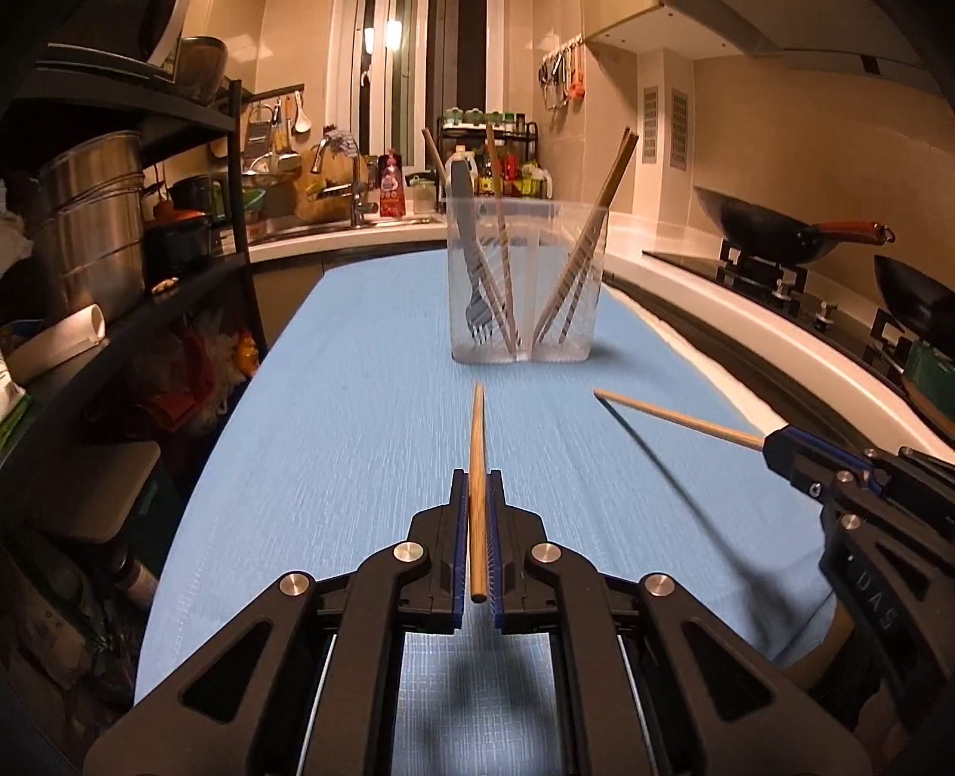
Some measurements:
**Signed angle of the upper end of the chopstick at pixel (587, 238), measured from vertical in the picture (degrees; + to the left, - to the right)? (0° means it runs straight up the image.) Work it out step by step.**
Ends: upper (635, 134); lower (535, 342)
Result: -26

